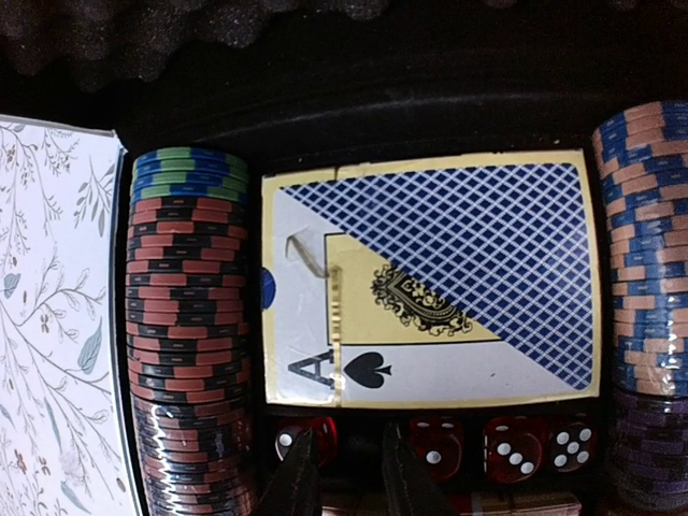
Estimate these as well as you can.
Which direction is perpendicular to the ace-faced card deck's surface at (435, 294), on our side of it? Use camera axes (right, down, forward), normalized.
(-0.26, -0.09, -0.96)
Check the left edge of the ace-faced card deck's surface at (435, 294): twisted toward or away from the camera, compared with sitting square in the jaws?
away
